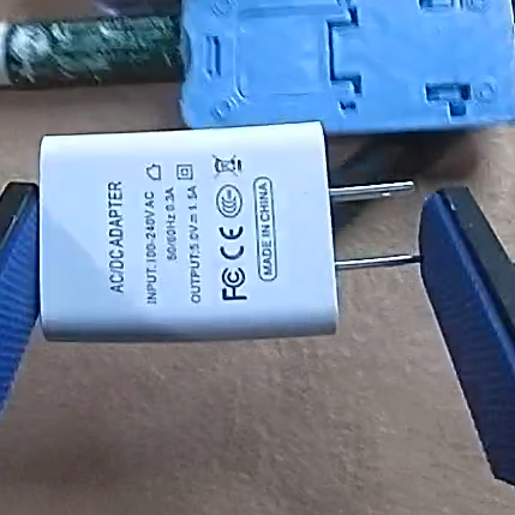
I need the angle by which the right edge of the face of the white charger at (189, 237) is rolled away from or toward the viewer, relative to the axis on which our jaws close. Toward by 5°
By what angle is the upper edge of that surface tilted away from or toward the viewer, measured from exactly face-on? Away by 7°
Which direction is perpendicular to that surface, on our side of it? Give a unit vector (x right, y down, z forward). x=-0.05, y=-0.10, z=-0.99
